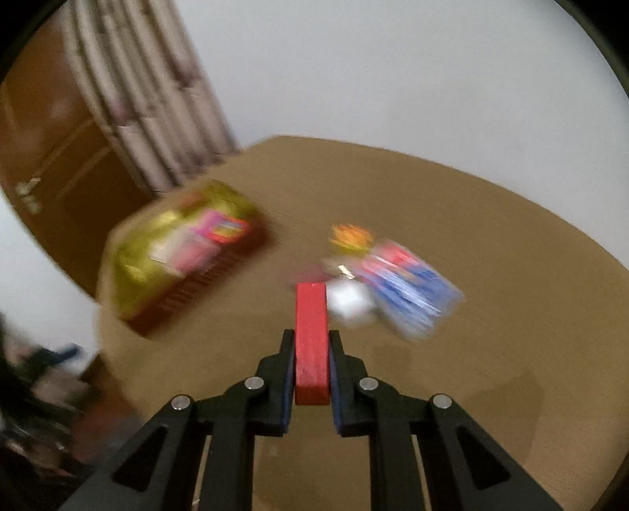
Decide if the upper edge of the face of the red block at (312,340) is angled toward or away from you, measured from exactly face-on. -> away
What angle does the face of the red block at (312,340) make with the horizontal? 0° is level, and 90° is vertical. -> 6 degrees
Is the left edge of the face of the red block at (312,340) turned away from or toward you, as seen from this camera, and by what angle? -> 7 degrees away
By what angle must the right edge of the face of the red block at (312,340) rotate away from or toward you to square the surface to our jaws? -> turn it 7 degrees away from me
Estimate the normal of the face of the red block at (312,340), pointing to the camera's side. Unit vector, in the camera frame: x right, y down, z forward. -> (-0.11, -0.67, -0.74)
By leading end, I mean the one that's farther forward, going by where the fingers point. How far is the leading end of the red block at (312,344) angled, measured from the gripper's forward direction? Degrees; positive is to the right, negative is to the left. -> 0
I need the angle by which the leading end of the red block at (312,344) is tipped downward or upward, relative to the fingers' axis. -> 36 degrees up
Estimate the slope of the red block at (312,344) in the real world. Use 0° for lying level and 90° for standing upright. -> 1 degree
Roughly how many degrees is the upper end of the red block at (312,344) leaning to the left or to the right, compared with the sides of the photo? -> 0 degrees
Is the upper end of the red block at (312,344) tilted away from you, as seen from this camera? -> yes
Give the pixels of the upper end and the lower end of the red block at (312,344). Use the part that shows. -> (312,282) and (312,405)
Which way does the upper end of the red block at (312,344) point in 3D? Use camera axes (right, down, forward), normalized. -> (-0.01, -0.74, 0.67)
